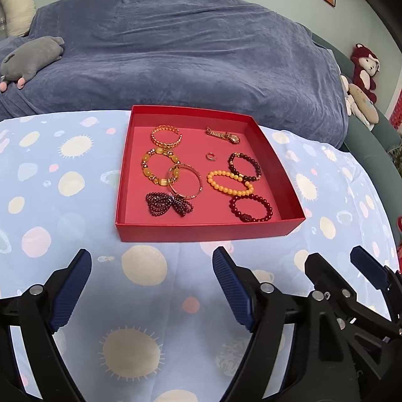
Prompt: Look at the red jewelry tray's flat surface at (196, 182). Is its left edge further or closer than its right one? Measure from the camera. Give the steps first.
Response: Normal (right, down, forward): [0.22, -0.56, -0.80]
Result: Closer

